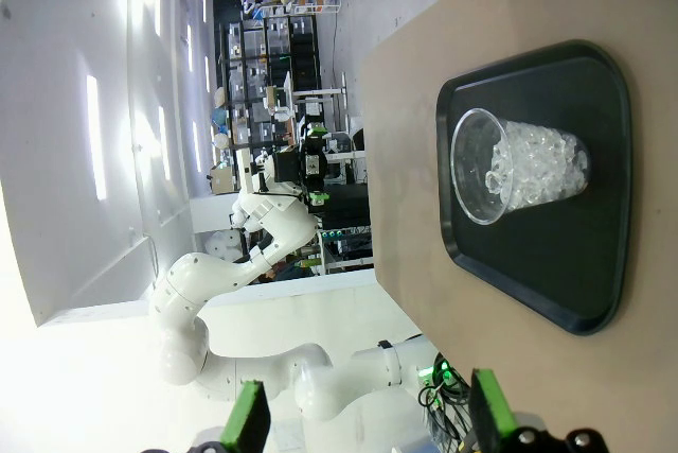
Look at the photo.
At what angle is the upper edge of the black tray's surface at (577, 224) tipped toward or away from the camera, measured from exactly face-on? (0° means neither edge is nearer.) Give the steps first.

Normal (right, down, forward): (-0.97, 0.13, -0.19)
Result: Toward by 7 degrees

